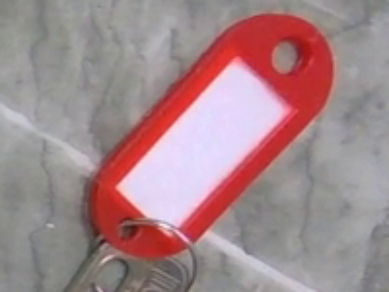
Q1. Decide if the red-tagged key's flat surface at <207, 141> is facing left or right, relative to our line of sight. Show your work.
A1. Normal (right, down, forward): x=0.52, y=0.06, z=-0.85
Result: Right.

